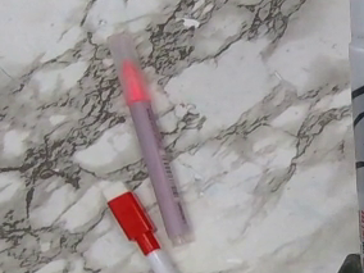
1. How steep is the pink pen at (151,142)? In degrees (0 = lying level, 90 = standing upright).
1°.
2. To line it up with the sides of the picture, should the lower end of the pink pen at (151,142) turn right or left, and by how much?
Turn it left by 17°.
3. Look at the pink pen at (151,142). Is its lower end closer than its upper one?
Yes.
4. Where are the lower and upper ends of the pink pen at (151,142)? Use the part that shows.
(182,242) and (118,34)
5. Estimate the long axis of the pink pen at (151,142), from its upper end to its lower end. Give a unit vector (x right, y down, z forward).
(0.24, 0.92, -0.31)
